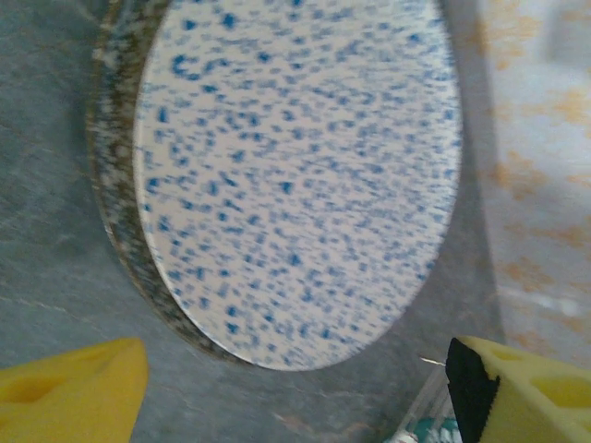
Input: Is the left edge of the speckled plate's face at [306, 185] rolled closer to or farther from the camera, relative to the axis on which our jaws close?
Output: closer
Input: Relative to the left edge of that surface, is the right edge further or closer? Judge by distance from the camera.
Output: further
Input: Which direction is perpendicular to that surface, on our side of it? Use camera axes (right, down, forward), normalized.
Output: x=0.64, y=0.18, z=-0.75
